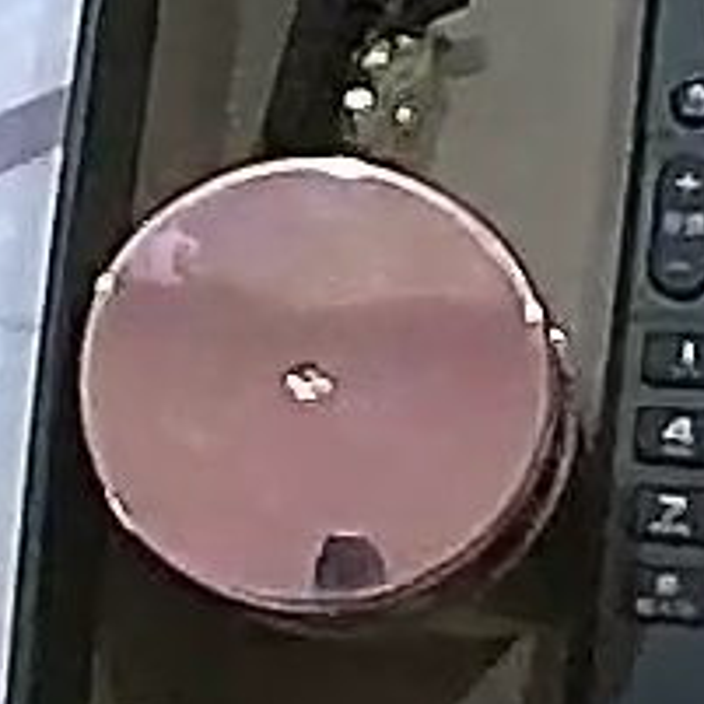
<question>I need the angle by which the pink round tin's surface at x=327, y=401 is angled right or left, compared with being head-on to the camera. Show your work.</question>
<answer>Normal (right, down, forward): x=-0.14, y=-0.20, z=-0.97
Result: 9° left</answer>
